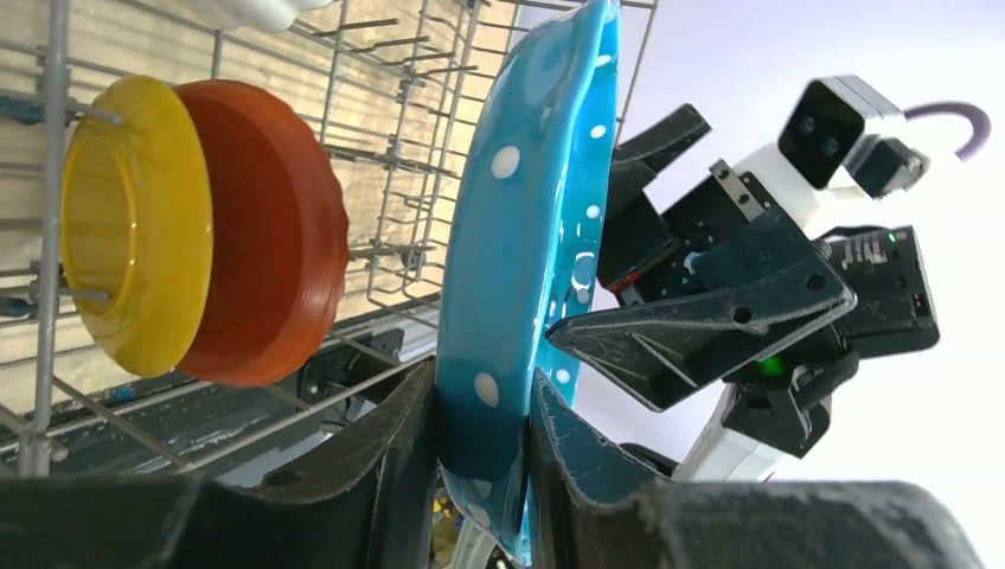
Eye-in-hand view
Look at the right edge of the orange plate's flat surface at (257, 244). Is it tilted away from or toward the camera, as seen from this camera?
toward the camera
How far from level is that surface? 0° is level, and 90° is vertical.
81 degrees
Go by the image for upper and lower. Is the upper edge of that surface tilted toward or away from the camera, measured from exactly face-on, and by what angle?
toward the camera by 3 degrees
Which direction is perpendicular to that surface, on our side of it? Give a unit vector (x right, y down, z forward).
x=-0.26, y=0.10, z=-0.96
